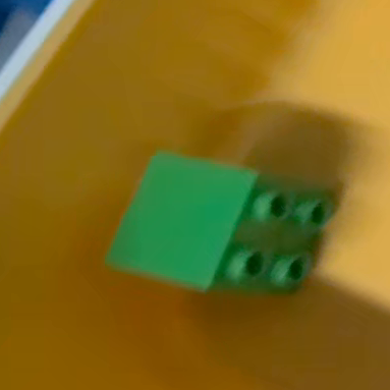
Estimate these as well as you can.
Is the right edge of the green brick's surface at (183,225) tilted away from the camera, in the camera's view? No
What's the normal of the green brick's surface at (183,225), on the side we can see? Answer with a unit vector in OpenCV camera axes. [-0.70, -0.21, -0.68]
